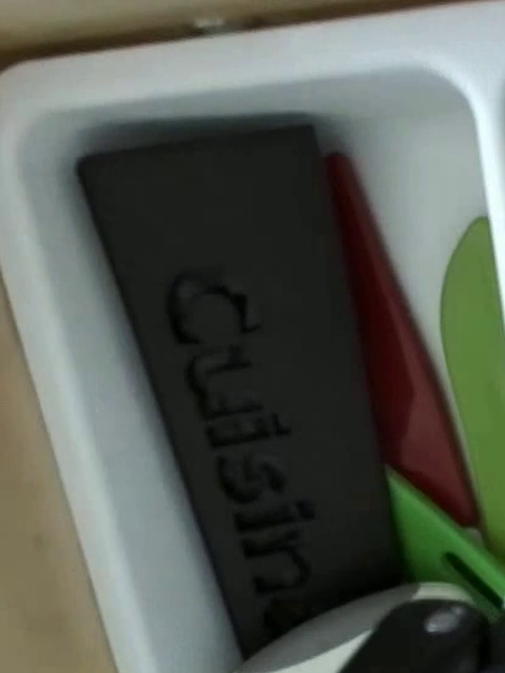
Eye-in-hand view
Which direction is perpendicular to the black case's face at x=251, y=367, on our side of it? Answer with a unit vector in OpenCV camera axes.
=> [-0.17, 0.29, -0.94]
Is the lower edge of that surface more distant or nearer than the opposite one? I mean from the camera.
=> More distant.
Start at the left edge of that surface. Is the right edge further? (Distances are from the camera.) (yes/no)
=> No.
